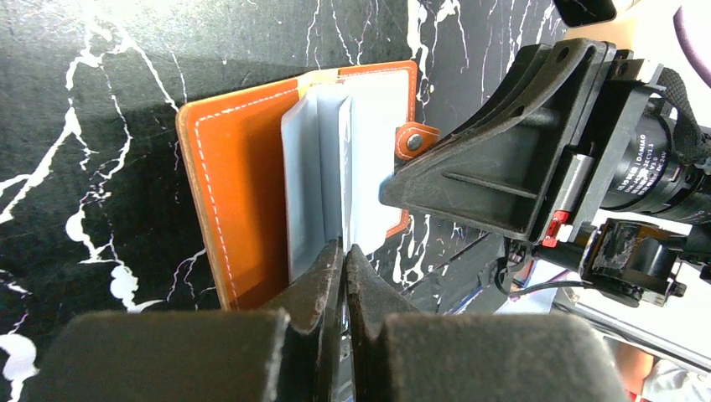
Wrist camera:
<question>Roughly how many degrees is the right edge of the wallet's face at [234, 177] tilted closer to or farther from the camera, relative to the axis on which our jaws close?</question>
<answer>51 degrees farther from the camera</answer>
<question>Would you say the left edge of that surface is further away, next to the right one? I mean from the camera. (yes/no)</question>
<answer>no</answer>
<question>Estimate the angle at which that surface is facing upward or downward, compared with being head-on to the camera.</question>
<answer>9 degrees downward</answer>
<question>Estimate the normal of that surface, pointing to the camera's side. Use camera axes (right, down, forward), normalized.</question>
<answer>(0.78, 0.18, -0.59)</answer>
